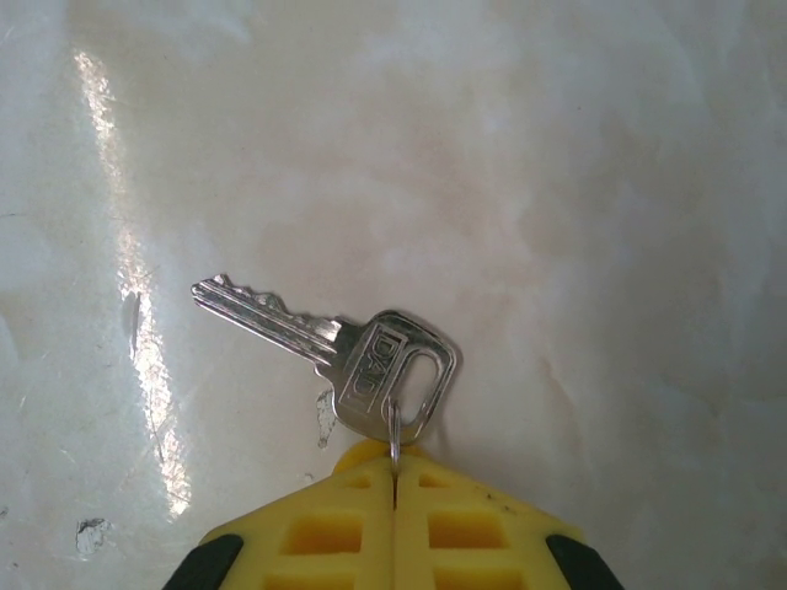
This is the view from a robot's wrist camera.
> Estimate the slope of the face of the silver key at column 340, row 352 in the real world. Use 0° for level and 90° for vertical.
1°
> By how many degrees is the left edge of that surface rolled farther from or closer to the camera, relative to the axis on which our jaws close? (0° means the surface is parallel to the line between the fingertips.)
2° closer
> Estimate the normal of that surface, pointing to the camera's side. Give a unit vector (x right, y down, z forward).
[0.03, 0.02, -1.00]
